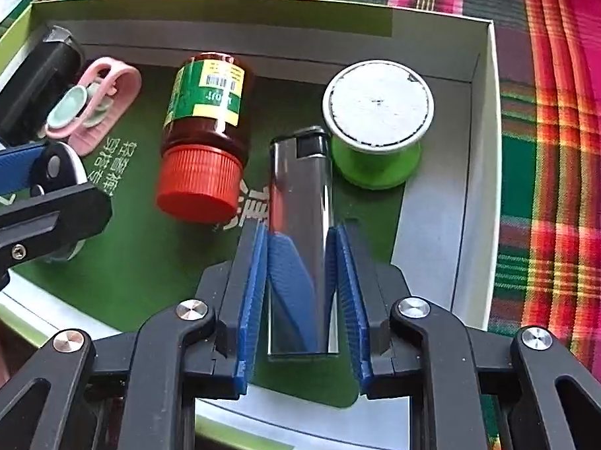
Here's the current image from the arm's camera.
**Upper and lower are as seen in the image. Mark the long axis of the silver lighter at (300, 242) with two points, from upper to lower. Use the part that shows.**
(300, 127) and (300, 356)

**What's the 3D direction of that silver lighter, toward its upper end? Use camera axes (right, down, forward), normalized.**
[0.00, -0.94, 0.33]

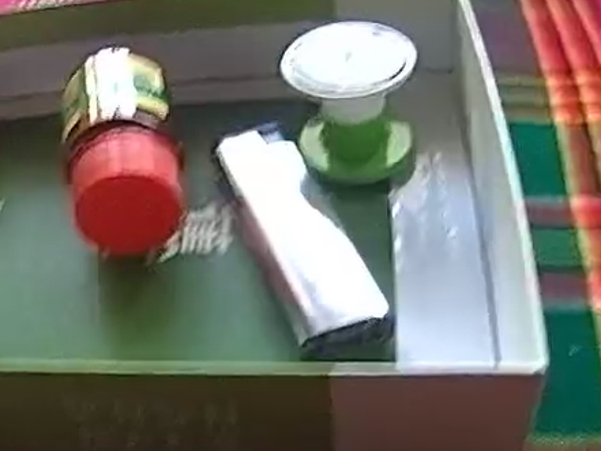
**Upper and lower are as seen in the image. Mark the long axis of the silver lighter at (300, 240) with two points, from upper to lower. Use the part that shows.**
(238, 129) and (359, 353)

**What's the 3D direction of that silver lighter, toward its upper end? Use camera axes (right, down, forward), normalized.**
[-0.34, -0.63, 0.70]

